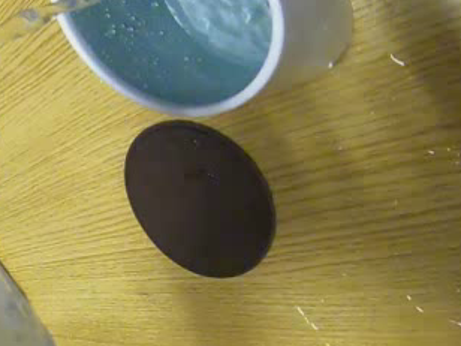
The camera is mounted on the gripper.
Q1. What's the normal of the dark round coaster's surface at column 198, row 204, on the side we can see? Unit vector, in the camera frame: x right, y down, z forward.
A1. (-0.36, 0.29, -0.89)

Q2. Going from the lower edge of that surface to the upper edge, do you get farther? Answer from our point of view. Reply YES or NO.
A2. NO

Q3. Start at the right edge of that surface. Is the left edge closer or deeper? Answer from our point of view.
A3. deeper

